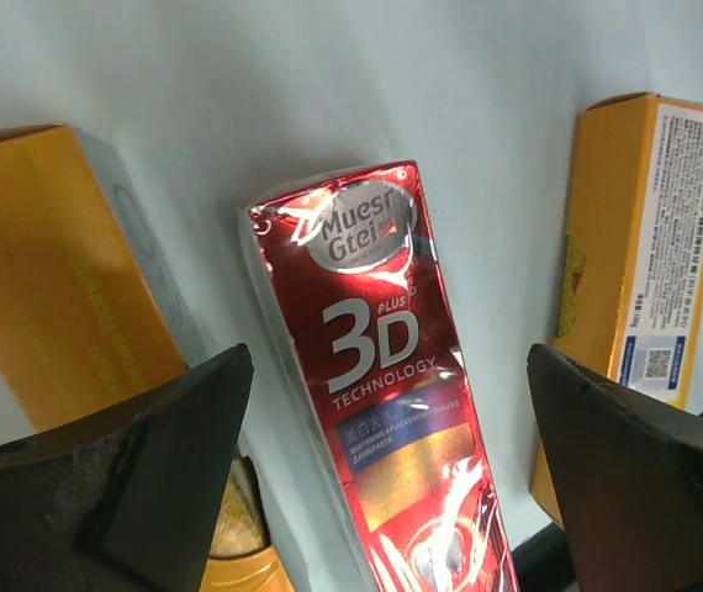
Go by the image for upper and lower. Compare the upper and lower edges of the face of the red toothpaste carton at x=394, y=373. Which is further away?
lower

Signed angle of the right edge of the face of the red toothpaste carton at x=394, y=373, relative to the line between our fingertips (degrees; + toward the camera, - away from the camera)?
-19

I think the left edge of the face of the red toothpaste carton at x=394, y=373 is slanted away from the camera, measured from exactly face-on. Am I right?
no

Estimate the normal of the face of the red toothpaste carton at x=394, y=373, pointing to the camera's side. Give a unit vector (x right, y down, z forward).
[0.25, 0.14, -0.96]

